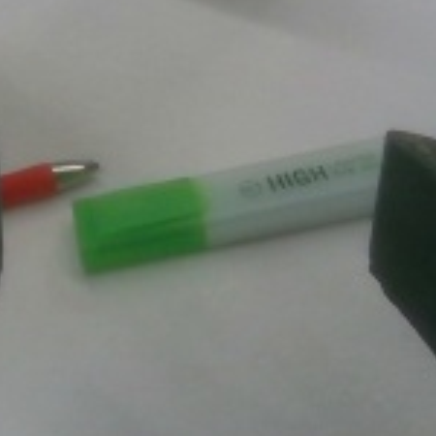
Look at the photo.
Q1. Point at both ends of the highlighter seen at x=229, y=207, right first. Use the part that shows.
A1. x=392, y=174 and x=75, y=238

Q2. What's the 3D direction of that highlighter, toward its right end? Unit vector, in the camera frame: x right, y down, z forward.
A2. x=0.96, y=-0.21, z=0.18

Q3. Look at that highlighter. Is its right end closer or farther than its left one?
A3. Farther.

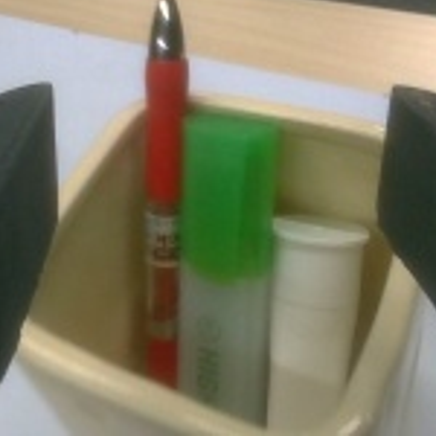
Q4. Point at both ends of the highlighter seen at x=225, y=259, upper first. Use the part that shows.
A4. x=233, y=114 and x=217, y=420

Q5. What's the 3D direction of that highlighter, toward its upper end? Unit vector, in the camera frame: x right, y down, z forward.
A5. x=0.05, y=-0.94, z=-0.32

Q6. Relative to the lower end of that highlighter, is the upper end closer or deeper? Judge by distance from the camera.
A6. Closer.

